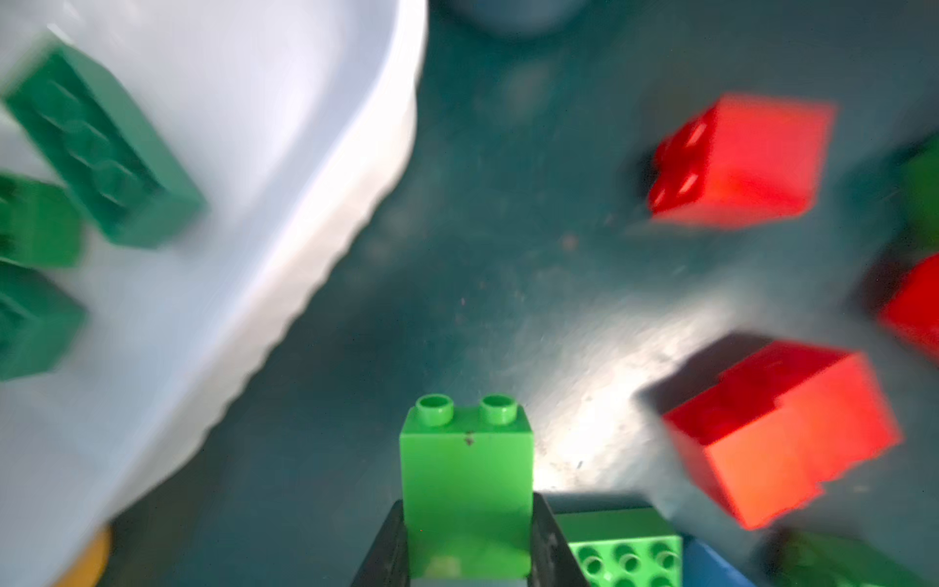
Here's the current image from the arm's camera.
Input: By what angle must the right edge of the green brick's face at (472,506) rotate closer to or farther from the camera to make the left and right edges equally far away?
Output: 0°.
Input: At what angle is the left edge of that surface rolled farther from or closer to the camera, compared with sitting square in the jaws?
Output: Farther by 2°.
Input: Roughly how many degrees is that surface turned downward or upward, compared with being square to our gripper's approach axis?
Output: Up by 21°.
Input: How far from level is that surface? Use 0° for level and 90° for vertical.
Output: 2°.
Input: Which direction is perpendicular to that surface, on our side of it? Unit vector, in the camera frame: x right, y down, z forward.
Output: x=0.00, y=0.03, z=-1.00
